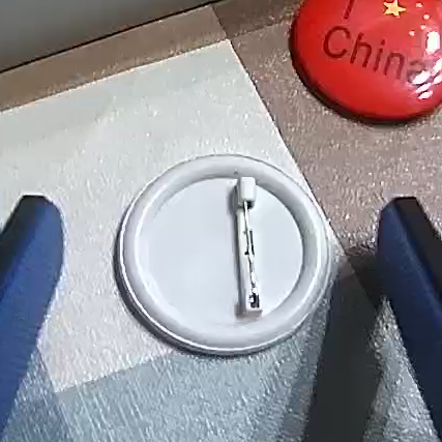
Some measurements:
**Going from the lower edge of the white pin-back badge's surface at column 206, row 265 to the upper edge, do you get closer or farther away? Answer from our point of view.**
farther away

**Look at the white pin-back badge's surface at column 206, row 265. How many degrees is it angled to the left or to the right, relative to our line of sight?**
right by 4°

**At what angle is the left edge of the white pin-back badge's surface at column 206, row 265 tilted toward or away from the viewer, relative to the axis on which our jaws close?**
toward by 4°

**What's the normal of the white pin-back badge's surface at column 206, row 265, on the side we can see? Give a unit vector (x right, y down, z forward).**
[0.09, -0.37, -0.93]

